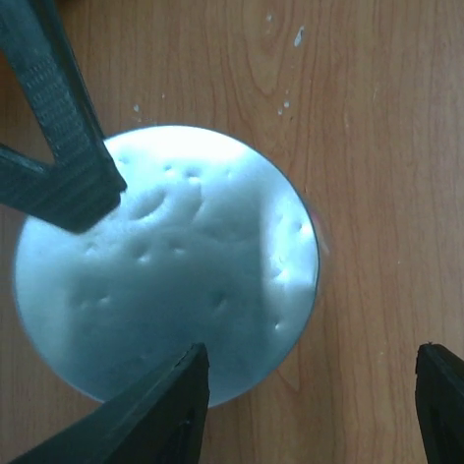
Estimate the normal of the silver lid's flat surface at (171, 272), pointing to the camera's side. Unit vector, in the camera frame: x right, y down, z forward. (0.02, 0.01, -1.00)
